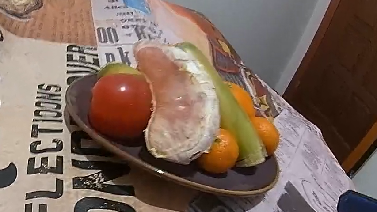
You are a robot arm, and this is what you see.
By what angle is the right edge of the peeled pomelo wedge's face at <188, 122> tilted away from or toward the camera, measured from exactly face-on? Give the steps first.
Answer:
Normal (right, down, forward): [0.02, -0.54, -0.84]
Result: 1 degree away
